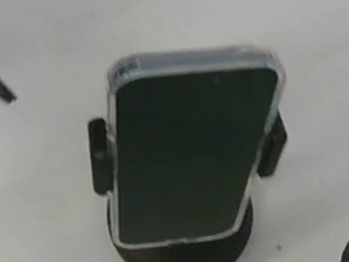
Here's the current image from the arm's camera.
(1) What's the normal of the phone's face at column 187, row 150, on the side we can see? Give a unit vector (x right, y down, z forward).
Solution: x=0.18, y=0.77, z=-0.61
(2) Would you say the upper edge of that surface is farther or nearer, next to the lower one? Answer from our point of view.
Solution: nearer
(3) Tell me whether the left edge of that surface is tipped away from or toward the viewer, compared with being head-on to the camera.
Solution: toward
